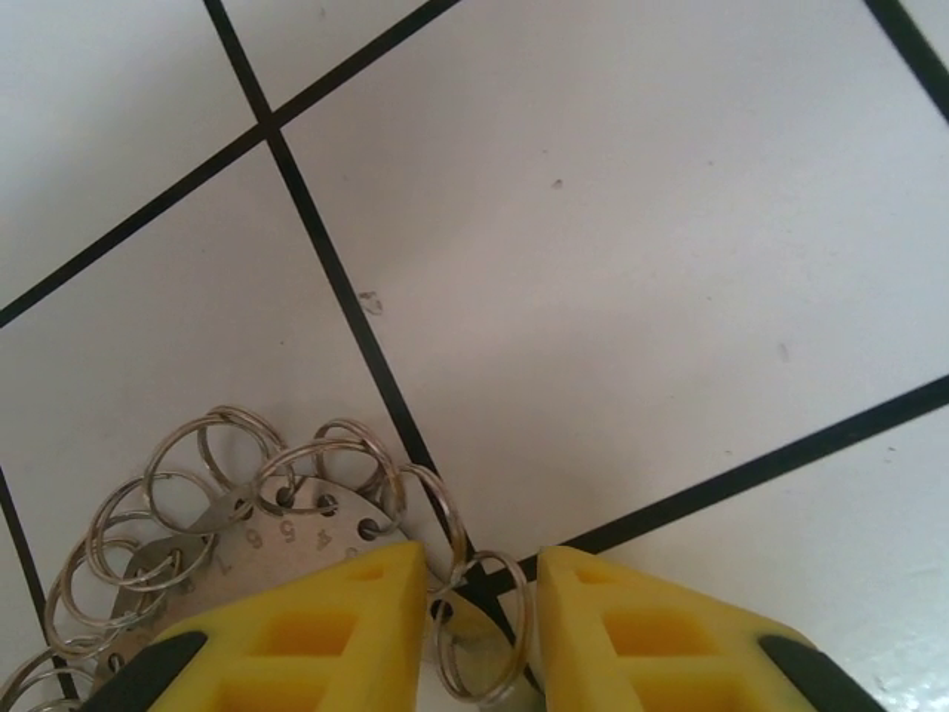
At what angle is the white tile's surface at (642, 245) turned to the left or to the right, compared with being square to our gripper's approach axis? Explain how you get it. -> Normal (right, down, forward): (-0.28, -0.04, -0.96)
Fingers: (0.00, -0.44, 0.90)
Result: Left by 18°
